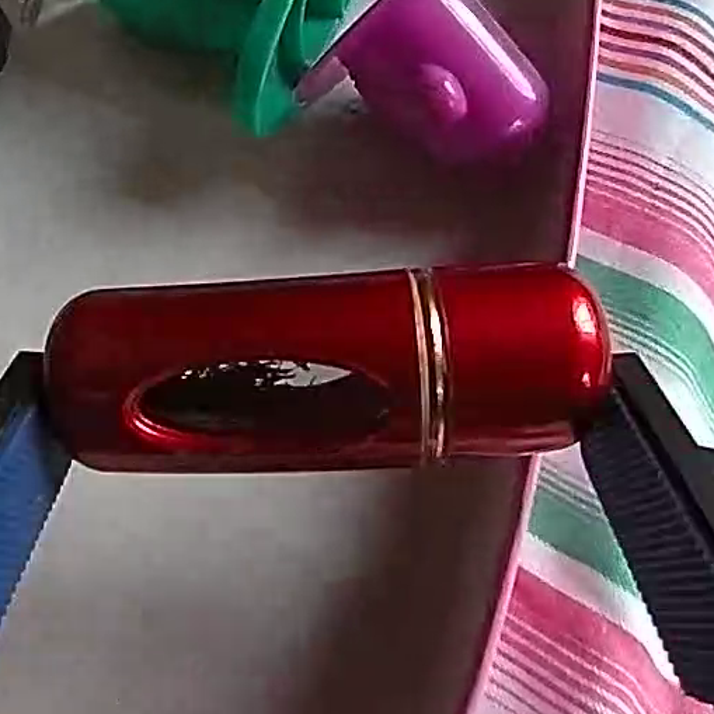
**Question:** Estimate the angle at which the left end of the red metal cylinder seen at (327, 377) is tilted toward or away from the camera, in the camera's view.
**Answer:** 2 degrees away

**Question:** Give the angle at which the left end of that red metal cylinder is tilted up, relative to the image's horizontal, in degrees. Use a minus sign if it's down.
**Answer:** -4

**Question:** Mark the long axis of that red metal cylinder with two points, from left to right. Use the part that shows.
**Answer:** (44, 389) and (609, 347)

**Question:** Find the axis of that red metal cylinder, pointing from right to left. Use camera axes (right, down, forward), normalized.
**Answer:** x=-1.00, y=0.08, z=0.00

